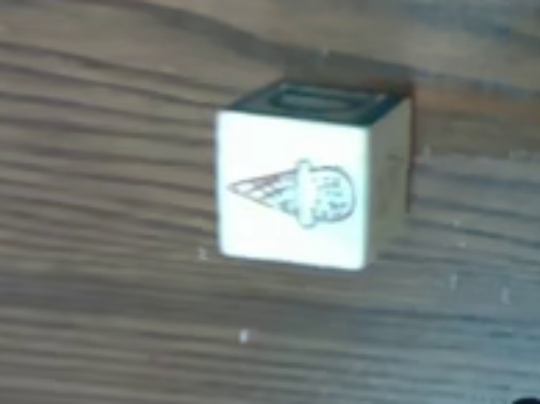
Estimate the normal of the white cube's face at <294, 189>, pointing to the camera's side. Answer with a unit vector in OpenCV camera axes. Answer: x=-0.38, y=0.32, z=-0.87
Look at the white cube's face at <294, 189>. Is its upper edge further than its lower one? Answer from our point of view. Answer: No
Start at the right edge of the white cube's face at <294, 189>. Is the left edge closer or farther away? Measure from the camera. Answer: Farther away
